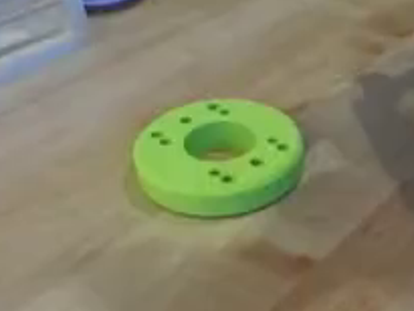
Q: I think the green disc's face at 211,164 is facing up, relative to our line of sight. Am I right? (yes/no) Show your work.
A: Normal (right, down, forward): x=-0.11, y=-0.78, z=-0.62
Result: Yes.
